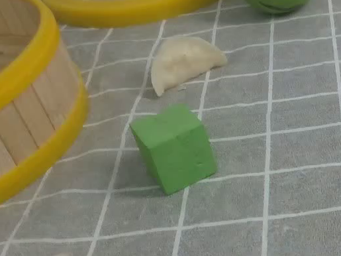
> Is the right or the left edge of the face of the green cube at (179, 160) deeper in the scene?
Right
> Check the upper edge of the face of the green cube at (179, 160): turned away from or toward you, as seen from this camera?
Toward
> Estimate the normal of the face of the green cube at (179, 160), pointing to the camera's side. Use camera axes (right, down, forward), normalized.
(0.33, 0.42, -0.84)
